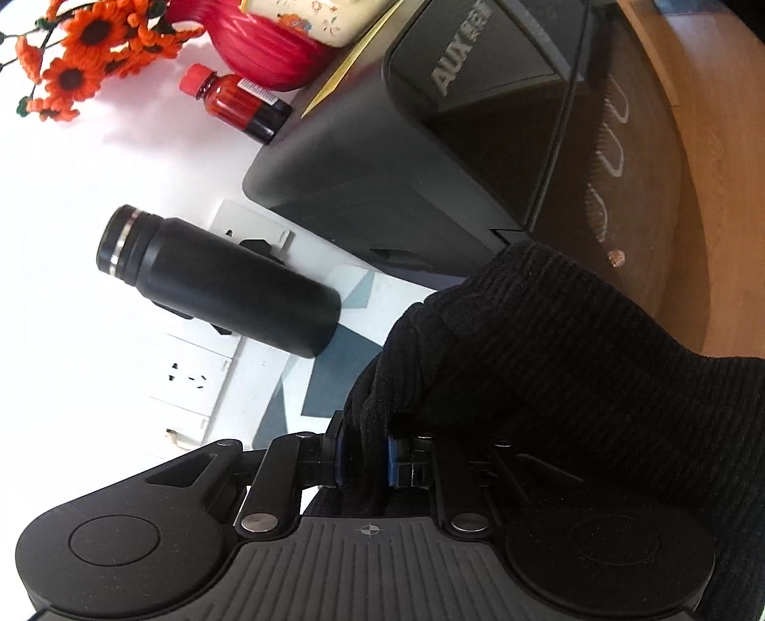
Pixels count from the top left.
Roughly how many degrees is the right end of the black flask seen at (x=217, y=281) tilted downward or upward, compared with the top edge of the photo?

downward by 23°

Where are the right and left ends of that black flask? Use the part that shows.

(x=335, y=331) and (x=102, y=232)

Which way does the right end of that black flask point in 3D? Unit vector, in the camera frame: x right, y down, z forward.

[0.76, 0.37, 0.53]

